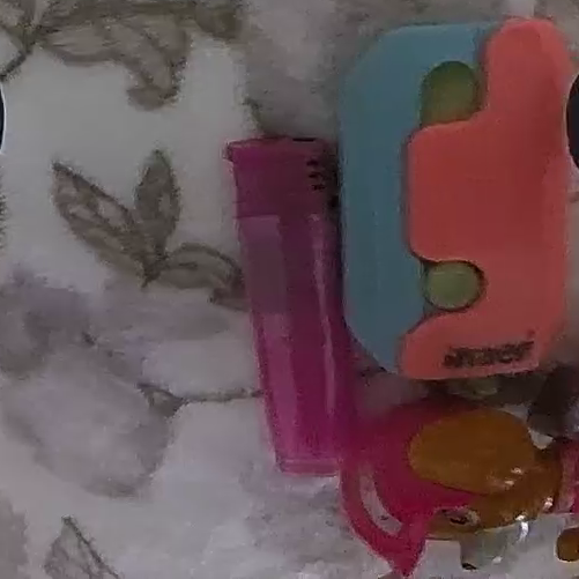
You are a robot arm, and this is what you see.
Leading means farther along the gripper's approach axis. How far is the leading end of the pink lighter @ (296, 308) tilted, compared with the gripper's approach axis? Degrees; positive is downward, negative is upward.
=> -62
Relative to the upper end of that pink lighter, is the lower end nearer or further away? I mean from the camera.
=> Further away.
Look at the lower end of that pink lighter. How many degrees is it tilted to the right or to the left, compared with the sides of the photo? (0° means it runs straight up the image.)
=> Right by 8°.
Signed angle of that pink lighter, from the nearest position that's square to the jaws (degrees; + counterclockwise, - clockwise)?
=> 8
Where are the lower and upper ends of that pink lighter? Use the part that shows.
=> (320, 475) and (273, 137)
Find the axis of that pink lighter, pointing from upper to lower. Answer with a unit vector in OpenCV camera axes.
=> x=0.12, y=0.93, z=0.36
